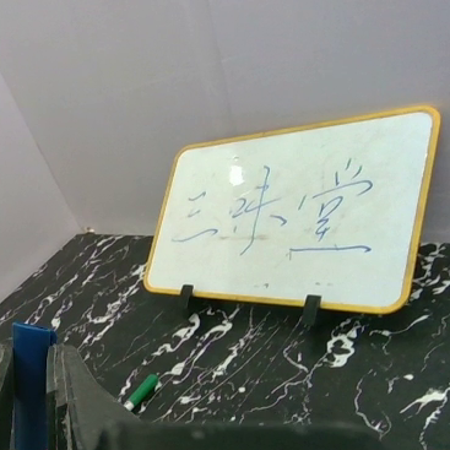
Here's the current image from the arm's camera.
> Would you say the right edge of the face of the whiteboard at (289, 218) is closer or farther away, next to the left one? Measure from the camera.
Closer
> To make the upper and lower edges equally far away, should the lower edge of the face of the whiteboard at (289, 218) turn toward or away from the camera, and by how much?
Turn it 27 degrees away from the camera
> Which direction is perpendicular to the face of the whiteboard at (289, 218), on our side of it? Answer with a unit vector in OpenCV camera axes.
[-0.45, -0.42, -0.79]
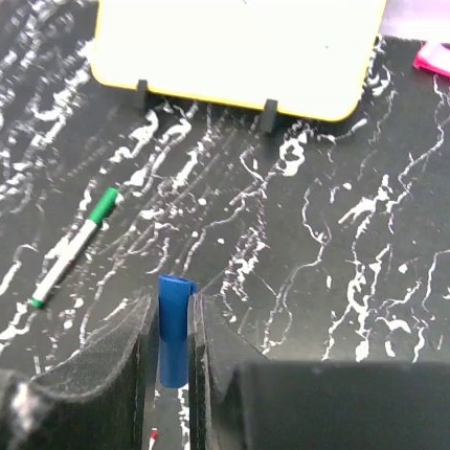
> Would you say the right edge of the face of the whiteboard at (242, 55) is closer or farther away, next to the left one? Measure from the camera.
Closer
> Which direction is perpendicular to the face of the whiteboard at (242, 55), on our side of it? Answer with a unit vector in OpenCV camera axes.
[-0.33, 0.02, -0.95]
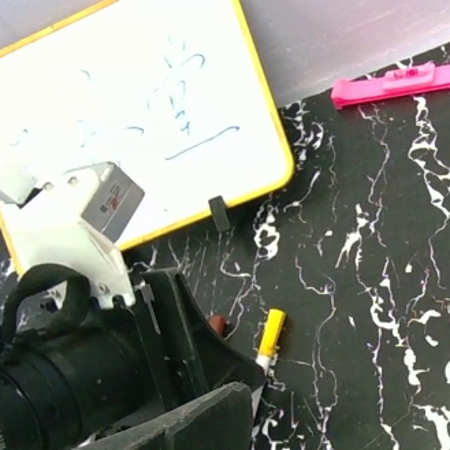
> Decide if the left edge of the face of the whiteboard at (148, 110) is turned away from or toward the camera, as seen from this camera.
Away from the camera
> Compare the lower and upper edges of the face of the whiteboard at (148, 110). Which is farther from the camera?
The upper edge
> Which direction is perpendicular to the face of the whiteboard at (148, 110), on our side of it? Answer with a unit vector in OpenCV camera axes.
[-0.49, -0.10, -0.86]
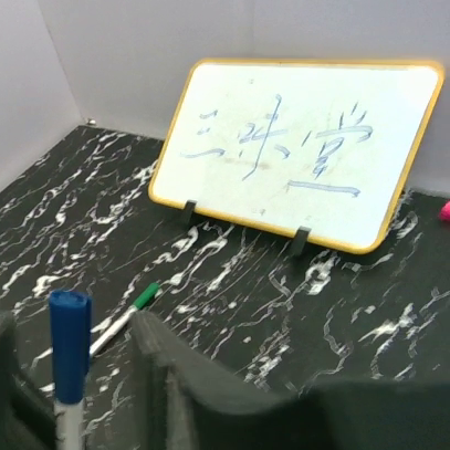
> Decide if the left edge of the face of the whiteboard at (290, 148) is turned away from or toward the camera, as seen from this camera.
Away from the camera
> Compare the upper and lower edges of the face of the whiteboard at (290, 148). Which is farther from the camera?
The upper edge
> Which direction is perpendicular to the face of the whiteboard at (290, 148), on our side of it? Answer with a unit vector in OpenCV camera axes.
[-0.32, -0.26, -0.91]
